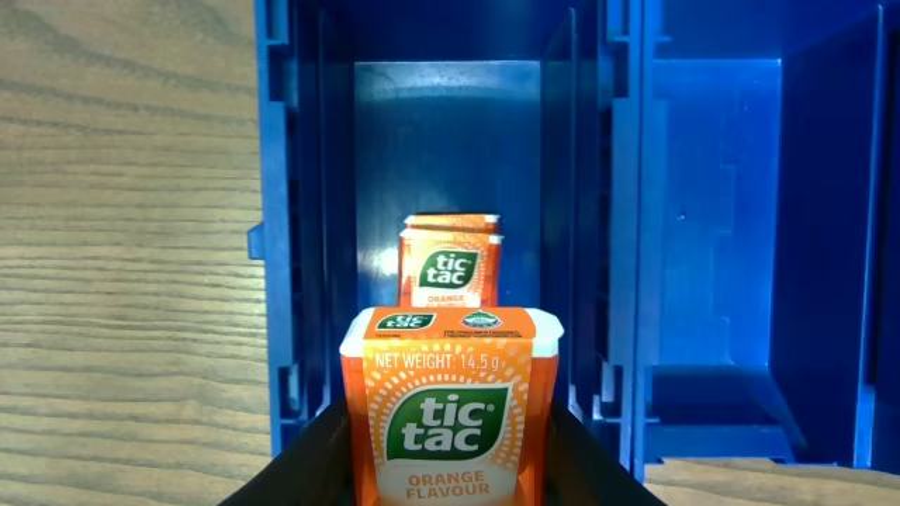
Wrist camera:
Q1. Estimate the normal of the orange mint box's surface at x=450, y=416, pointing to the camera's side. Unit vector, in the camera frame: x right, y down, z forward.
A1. [0.01, 0.22, -0.98]

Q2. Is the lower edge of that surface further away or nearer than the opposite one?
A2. further away

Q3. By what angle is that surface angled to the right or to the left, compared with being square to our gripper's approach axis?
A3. right by 3°

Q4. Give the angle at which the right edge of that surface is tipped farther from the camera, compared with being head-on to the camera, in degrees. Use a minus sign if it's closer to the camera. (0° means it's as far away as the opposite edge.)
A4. 0

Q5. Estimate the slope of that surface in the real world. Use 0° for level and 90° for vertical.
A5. 9°

